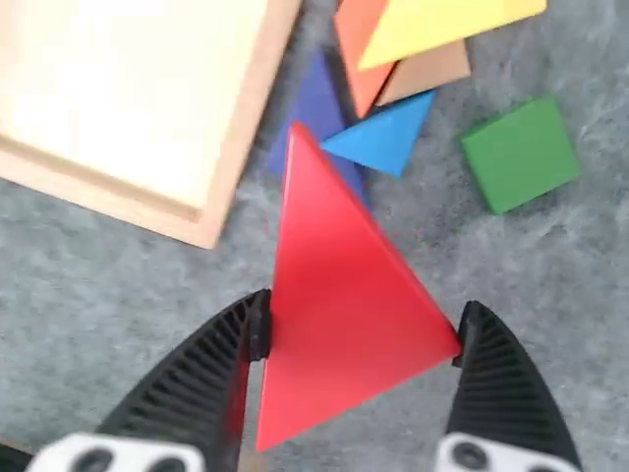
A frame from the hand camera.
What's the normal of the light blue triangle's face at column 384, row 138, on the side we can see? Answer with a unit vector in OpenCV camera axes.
x=0.21, y=0.30, z=-0.93
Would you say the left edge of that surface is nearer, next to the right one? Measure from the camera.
Yes.
